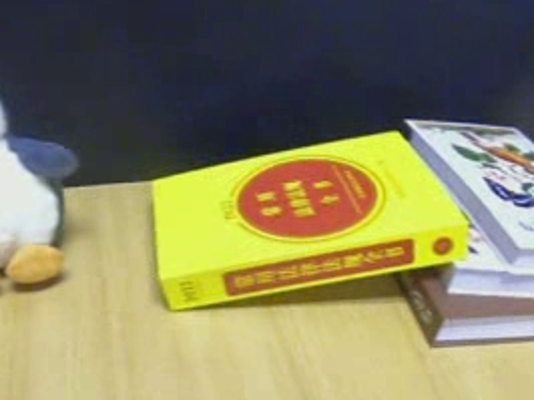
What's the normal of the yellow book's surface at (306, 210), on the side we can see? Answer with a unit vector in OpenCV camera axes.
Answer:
x=-0.19, y=-0.81, z=-0.55
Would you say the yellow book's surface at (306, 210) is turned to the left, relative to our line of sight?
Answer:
yes
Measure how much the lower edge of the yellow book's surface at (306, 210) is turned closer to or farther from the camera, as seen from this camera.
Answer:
closer to the camera by 54°
